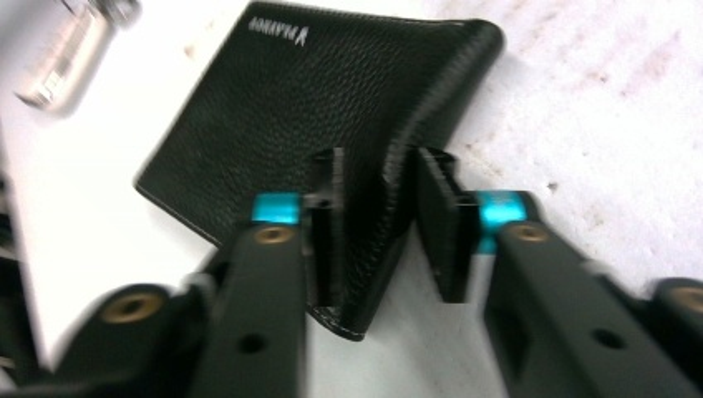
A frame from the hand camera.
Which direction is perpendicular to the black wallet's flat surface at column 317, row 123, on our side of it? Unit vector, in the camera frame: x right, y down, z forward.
[-0.40, -0.25, -0.88]
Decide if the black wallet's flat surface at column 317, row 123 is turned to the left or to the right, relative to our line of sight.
left
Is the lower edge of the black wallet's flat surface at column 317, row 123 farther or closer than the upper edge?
closer
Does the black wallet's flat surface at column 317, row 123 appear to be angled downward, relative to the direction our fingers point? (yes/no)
no
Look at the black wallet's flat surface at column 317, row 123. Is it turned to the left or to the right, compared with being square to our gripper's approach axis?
left
